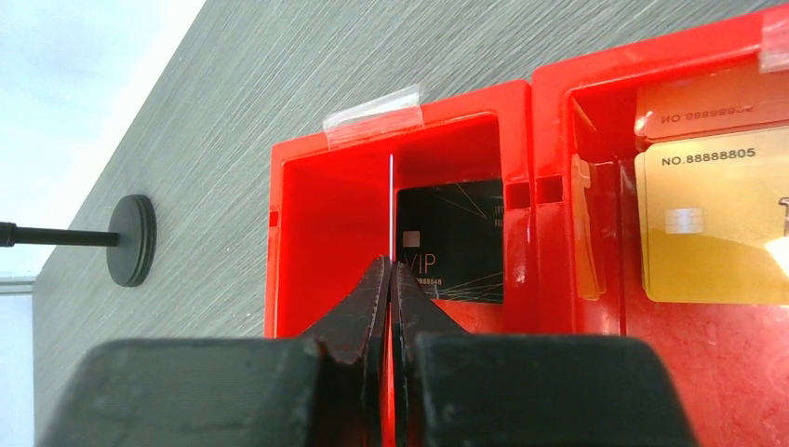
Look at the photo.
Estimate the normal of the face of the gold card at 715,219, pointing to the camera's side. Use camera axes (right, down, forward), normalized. [-0.60, -0.07, -0.80]
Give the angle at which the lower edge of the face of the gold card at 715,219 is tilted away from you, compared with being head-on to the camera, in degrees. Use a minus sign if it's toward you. -5
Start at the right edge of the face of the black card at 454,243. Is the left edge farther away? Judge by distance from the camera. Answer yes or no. yes
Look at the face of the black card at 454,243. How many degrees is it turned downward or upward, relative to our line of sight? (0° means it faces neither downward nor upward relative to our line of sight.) upward by 1 degree
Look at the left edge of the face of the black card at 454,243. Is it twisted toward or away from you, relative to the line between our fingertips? away from me
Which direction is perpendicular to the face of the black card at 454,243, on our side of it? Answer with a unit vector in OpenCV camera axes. [-0.59, -0.06, -0.81]
